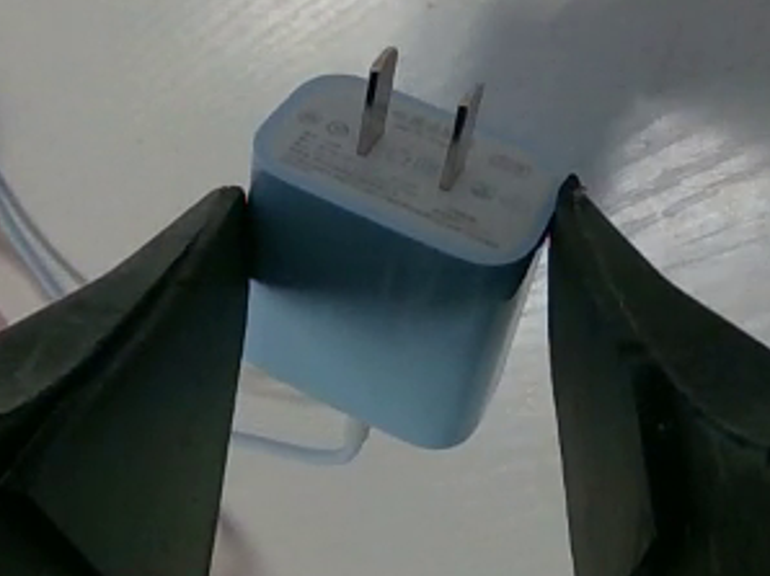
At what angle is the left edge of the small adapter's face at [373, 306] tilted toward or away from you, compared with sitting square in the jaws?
18 degrees away from me
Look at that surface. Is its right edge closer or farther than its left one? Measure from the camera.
Closer
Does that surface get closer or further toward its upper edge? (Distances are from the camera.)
Closer
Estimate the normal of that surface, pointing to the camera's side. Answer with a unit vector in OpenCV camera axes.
[-0.35, 0.65, -0.67]
